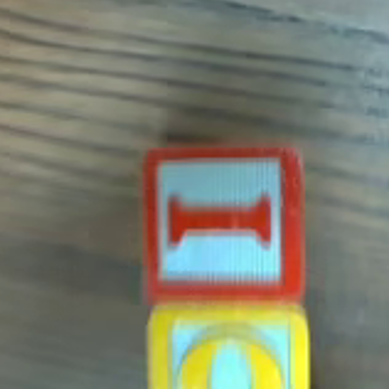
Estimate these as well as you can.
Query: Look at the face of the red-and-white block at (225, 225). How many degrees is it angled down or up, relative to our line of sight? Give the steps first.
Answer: Normal (right, down, forward): (-0.07, 0.07, -1.00)
Result: Down by 6°.
